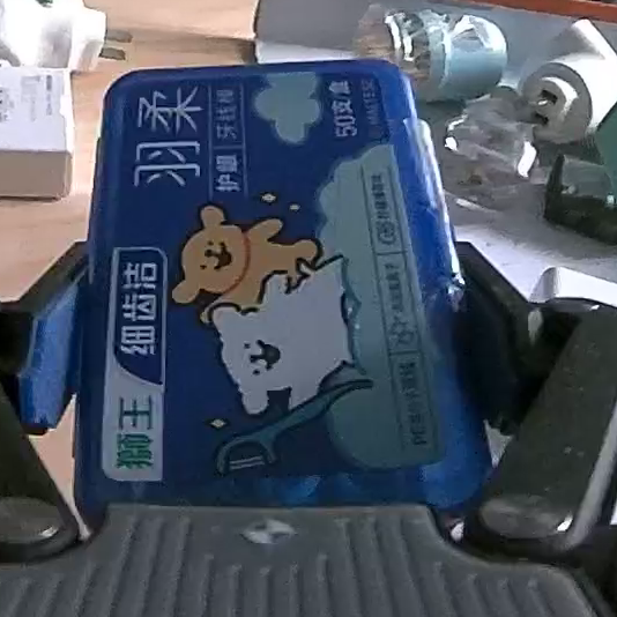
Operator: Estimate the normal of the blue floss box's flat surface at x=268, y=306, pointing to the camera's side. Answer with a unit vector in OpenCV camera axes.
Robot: (0.01, -0.45, -0.89)
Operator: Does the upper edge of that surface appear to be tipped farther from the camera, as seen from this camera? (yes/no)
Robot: yes
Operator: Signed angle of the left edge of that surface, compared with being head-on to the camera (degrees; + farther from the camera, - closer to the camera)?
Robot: 2
